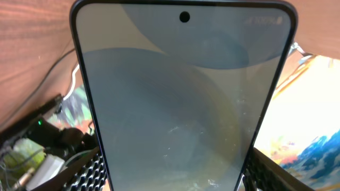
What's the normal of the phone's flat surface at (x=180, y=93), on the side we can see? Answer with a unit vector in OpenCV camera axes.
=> x=-0.01, y=0.43, z=-0.90
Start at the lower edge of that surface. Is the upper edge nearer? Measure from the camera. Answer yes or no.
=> Yes
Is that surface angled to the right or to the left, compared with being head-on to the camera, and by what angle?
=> Right by 3 deg
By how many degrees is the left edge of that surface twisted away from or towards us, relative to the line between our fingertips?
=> 0 deg
